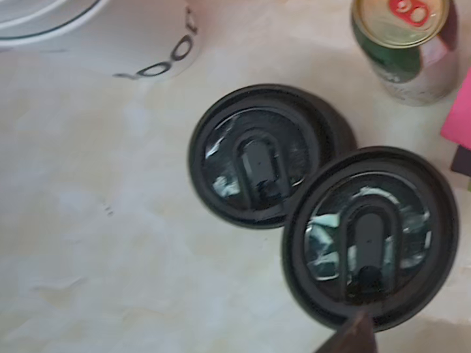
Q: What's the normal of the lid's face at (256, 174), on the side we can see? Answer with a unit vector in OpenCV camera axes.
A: [-0.40, 0.03, -0.92]
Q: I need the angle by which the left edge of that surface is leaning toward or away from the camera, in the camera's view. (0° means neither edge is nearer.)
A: 22 degrees away.
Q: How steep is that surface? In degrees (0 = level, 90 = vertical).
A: 8 degrees.
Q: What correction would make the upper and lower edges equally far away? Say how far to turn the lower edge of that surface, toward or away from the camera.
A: Turn it 2 degrees toward the camera.
